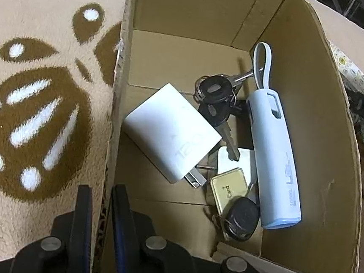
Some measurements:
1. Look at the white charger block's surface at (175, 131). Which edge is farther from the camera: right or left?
Right.
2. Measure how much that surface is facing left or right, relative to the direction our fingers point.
4° left.
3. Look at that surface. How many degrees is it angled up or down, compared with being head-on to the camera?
21° up.
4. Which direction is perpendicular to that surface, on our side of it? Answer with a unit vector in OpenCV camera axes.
[0.24, -0.34, -0.91]
